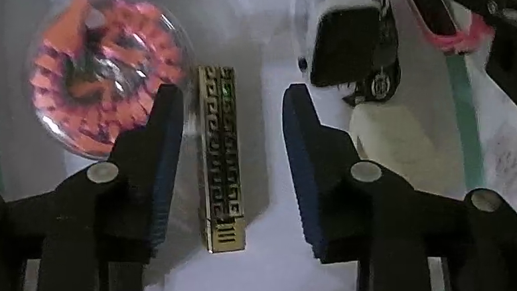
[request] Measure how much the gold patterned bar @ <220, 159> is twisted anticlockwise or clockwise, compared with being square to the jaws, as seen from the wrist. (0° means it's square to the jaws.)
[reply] anticlockwise by 4 degrees
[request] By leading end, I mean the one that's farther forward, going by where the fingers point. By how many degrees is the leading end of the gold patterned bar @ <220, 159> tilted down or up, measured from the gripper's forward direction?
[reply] up by 56 degrees
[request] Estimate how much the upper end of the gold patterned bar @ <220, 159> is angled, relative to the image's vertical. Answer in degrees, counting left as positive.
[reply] 3
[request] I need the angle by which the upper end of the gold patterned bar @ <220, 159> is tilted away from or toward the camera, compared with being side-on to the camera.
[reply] toward by 5 degrees
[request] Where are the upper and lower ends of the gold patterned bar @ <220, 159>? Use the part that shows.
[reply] <215, 65> and <225, 252>
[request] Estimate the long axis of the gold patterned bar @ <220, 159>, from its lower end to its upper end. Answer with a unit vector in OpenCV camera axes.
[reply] x=-0.06, y=-1.00, z=-0.06
